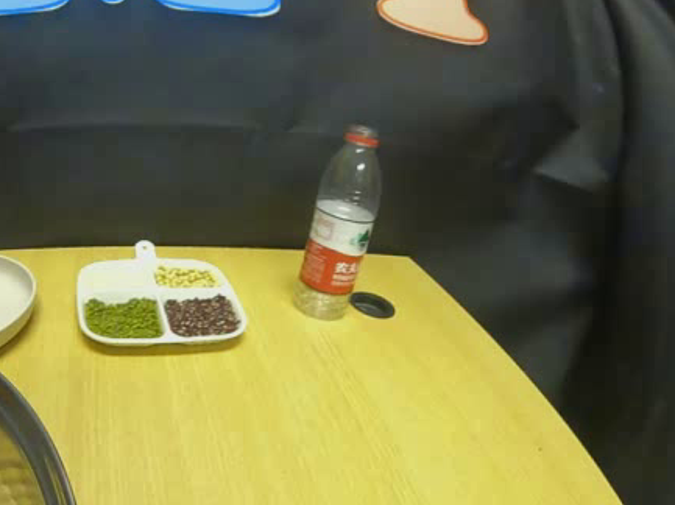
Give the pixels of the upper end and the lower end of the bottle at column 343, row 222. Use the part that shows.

column 363, row 126 and column 317, row 317

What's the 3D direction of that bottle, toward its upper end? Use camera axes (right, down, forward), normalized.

(0.25, -0.96, -0.15)

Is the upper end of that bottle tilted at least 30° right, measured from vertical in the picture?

No.

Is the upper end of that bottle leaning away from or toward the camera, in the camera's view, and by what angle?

5° toward the camera.

